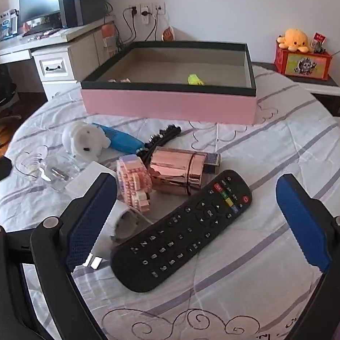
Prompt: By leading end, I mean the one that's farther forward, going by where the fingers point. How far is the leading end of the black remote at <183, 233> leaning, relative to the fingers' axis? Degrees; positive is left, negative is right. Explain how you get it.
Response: Ends: right <242, 178>; left <119, 281>
Axis, left to right (right, down, forward): [0.75, -0.53, 0.40]
Fingers: [0.10, -0.48, 0.87]
Result: -46

